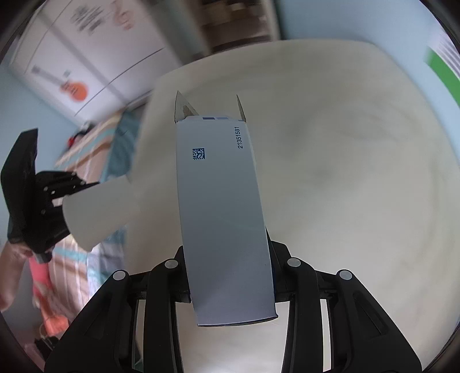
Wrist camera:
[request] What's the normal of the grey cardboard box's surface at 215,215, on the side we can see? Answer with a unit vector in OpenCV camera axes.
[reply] x=0.10, y=-0.36, z=-0.93
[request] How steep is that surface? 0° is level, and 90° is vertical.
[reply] 23 degrees
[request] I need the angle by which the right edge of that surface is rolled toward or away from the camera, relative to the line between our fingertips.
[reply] 6 degrees away
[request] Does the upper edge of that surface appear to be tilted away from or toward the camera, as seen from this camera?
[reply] away
